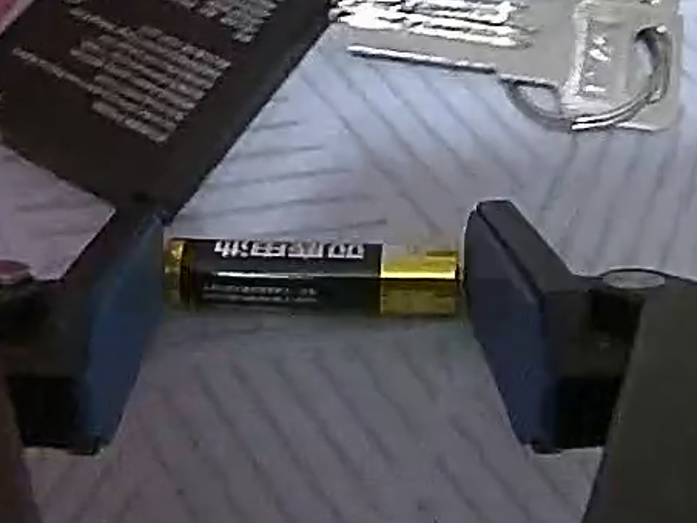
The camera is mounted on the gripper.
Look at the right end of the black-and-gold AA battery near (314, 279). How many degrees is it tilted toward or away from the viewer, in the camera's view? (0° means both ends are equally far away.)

7 deg toward

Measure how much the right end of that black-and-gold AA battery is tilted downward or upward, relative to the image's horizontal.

3 deg down

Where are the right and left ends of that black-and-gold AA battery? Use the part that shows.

(461, 285) and (166, 270)

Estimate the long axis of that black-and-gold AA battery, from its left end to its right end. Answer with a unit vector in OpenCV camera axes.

x=1.00, y=0.05, z=-0.08

